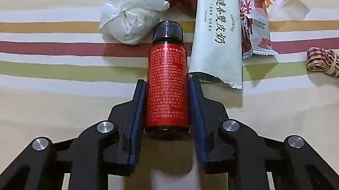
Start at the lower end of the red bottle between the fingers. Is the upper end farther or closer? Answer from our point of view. farther
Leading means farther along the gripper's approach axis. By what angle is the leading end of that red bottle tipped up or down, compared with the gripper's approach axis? up by 36°
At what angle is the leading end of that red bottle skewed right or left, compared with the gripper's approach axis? right by 1°
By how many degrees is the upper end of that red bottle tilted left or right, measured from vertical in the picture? 0°
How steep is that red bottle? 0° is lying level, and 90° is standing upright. 1°
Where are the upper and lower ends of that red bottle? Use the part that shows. (168, 20) and (168, 139)
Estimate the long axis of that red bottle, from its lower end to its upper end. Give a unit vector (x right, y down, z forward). (0.00, -0.93, 0.38)
